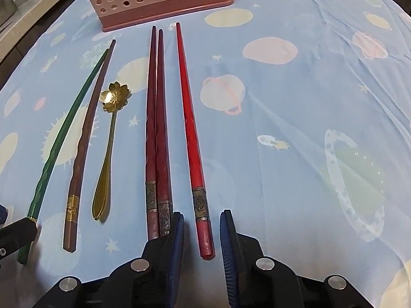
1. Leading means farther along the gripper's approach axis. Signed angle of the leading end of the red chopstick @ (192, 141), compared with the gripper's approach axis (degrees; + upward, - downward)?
45
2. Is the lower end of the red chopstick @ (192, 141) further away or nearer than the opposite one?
nearer
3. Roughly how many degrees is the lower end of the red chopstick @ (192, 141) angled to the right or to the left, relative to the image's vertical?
7° right
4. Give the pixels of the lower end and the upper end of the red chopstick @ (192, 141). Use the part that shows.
(207, 259) and (177, 23)
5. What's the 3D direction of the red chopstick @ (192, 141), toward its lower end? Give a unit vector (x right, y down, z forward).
[0.13, 0.84, -0.52]
